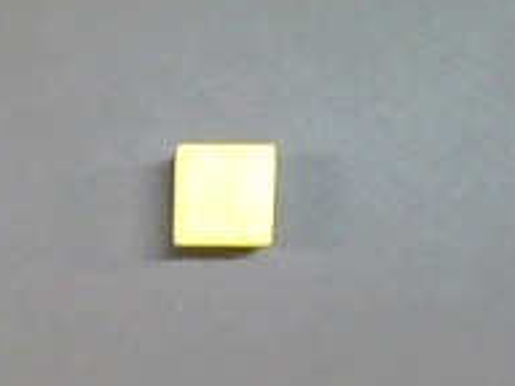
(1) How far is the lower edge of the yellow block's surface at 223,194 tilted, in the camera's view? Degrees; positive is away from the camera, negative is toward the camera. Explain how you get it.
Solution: Normal (right, down, forward): (0.11, -0.05, -0.99)
Result: -3
